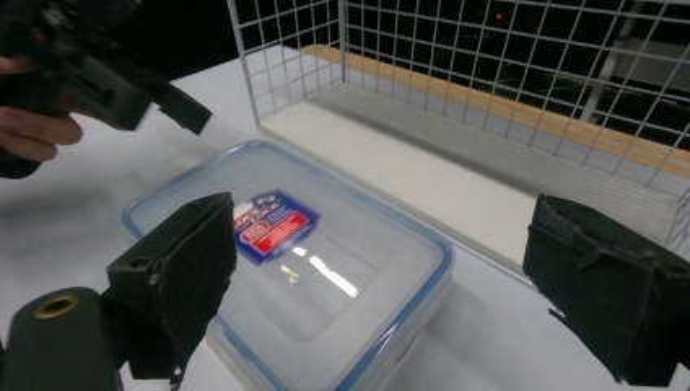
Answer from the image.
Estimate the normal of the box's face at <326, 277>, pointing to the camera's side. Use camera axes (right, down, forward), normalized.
(-0.02, -0.76, -0.65)
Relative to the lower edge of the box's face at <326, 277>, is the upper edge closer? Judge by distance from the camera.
no
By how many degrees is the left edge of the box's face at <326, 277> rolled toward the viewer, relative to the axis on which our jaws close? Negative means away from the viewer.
-2
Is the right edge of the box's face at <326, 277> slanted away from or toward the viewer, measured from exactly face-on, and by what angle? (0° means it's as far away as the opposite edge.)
4° toward
